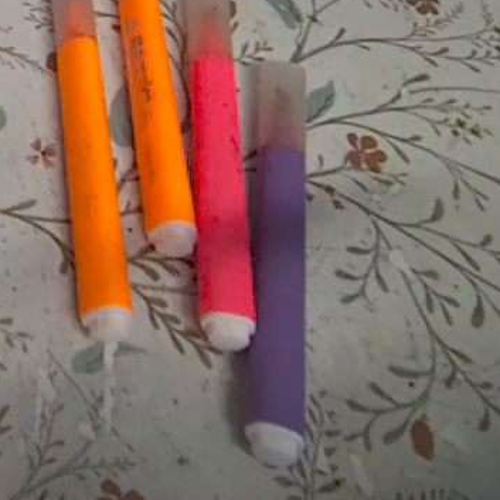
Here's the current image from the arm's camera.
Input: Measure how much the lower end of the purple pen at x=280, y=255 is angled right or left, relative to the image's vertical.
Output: Left by 1°
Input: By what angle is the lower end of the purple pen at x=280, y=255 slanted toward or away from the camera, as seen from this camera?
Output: Toward the camera by 34°
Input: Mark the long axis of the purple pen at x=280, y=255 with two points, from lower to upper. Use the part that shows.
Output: x=275, y=466 and x=284, y=62
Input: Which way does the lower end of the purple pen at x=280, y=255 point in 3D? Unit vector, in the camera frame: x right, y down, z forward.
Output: x=-0.08, y=0.84, z=-0.54
